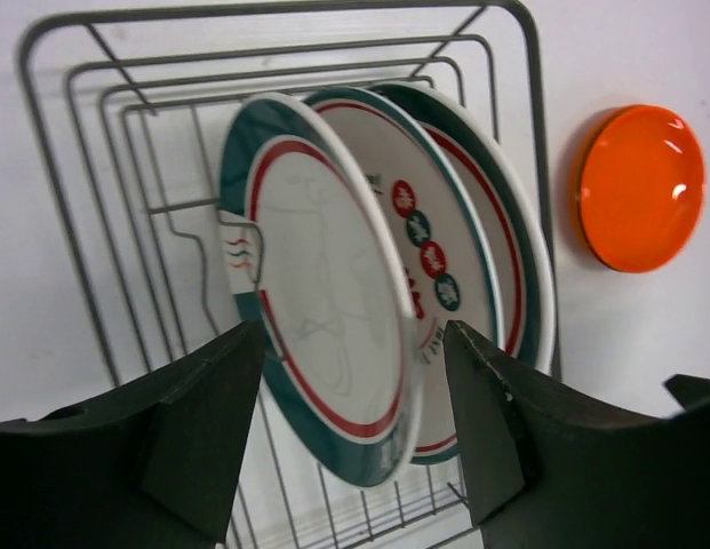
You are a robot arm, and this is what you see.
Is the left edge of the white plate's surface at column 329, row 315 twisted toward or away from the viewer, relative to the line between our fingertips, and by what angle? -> 55° away
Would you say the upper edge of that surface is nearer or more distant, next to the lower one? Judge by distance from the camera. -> Nearer
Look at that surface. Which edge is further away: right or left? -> Left
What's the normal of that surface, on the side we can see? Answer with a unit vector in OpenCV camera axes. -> (-0.84, 0.20, -0.51)
